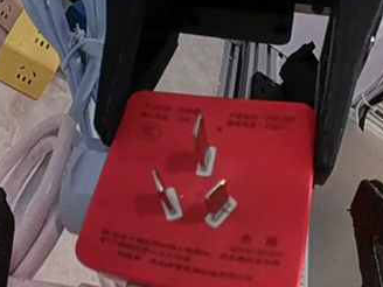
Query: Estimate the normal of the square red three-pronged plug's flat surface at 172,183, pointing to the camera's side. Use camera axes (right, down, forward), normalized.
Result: [-0.15, -0.45, -0.88]
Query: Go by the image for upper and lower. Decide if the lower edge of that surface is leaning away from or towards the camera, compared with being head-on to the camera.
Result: towards
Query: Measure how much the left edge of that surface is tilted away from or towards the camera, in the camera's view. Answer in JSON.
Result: {"direction": "away", "degrees": 11}
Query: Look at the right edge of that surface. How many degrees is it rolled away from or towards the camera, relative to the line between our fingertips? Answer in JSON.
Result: {"direction": "towards", "degrees": 9}
